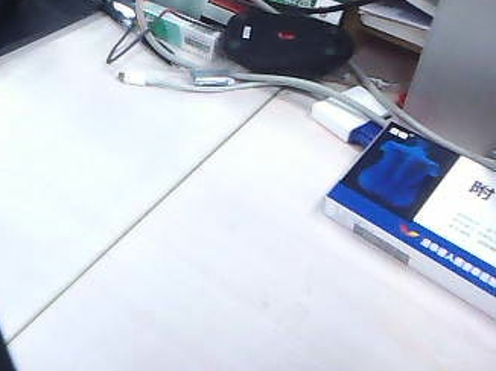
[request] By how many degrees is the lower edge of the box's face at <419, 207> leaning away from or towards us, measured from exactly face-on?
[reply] 36° towards us.
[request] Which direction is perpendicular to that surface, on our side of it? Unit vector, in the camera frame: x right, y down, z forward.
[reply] [0.05, -0.58, -0.81]
